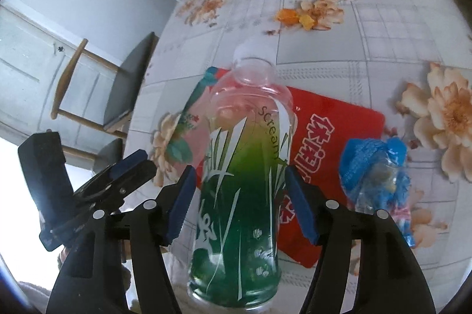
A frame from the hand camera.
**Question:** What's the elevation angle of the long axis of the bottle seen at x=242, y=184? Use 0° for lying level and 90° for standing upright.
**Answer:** 1 degree.

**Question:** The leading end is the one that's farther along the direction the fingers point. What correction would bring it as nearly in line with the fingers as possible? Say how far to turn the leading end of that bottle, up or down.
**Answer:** Turn it down by 57 degrees.

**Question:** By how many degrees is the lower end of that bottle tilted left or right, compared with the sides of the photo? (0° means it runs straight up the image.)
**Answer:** Left by 7 degrees.

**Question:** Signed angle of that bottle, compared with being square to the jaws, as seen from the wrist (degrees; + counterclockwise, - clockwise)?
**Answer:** -8

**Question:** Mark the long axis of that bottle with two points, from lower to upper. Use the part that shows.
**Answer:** x=225, y=306 and x=257, y=57

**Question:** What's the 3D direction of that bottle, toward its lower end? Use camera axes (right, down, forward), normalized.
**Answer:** [-0.13, 0.98, -0.13]

